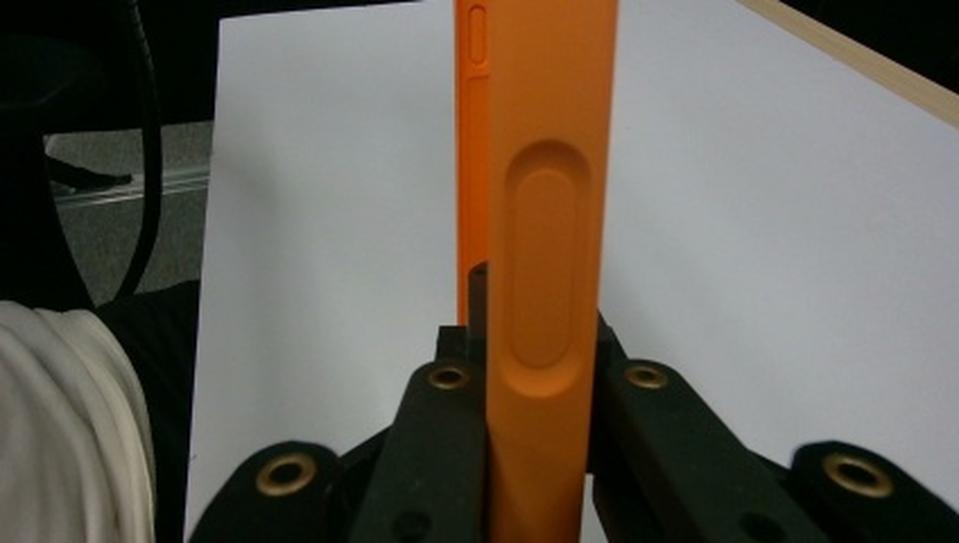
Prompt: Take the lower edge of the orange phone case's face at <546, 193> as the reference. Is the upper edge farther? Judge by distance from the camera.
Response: No

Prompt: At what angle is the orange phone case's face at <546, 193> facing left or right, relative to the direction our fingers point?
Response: 1 deg left

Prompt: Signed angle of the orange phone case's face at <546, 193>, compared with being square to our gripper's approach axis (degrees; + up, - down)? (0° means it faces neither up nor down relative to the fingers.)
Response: 0

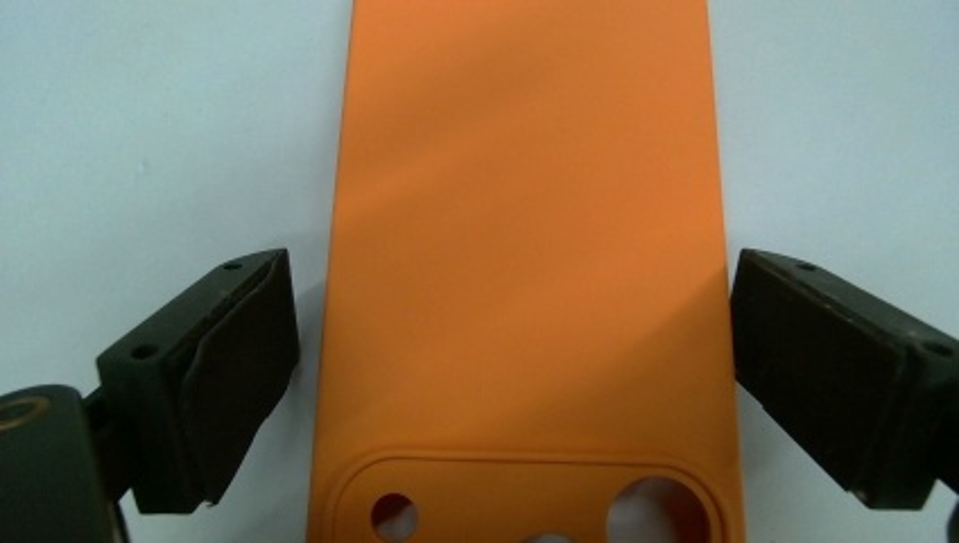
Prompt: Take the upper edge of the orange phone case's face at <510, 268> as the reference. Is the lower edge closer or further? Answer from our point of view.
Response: Closer

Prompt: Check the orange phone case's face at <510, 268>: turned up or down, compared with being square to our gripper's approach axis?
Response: Up

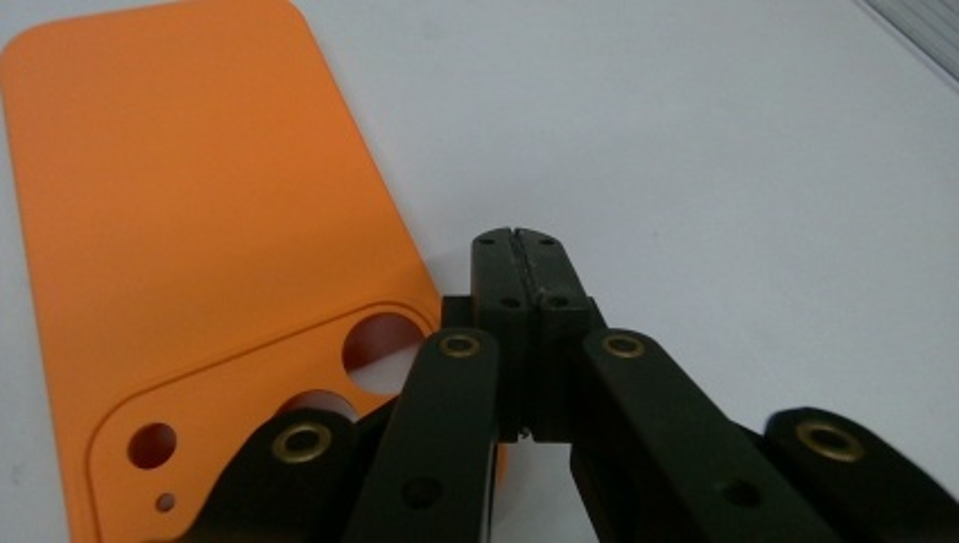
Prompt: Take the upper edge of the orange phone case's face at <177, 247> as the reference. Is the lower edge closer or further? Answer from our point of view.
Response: Closer

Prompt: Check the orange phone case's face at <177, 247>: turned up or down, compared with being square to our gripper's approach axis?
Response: Up

